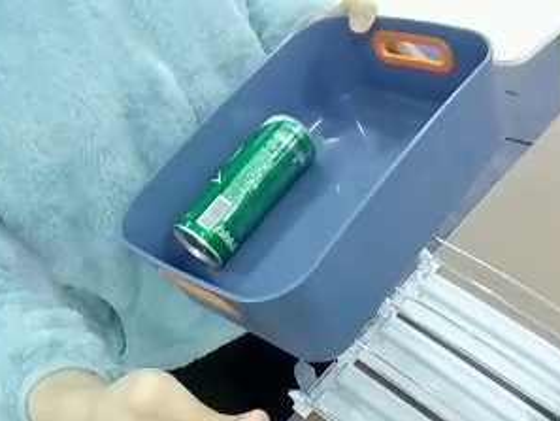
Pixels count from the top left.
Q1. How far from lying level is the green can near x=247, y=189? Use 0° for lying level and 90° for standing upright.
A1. 0 deg

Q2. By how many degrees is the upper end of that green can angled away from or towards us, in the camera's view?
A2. 21 deg away from us

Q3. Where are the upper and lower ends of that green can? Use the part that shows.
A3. x=304, y=126 and x=192, y=254

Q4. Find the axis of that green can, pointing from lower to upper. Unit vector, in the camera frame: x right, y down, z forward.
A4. [0.60, -0.72, 0.35]

